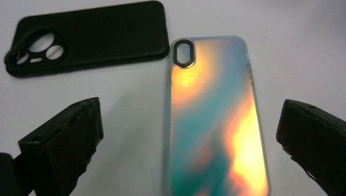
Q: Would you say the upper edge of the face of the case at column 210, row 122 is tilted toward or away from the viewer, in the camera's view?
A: Away from the viewer
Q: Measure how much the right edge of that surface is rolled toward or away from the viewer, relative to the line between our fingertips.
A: Toward the viewer by 3°
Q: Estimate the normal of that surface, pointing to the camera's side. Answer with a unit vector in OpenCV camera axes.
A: (-0.05, -0.34, -0.94)
